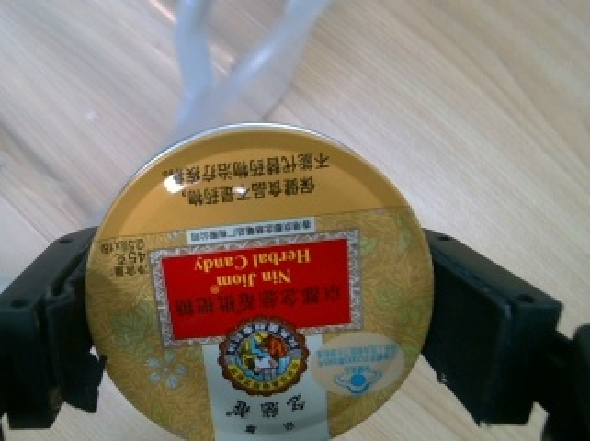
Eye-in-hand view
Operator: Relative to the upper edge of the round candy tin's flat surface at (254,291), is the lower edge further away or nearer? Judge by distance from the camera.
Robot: further away
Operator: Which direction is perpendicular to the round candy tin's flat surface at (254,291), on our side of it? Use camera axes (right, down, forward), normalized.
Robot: (0.20, 0.16, -0.97)
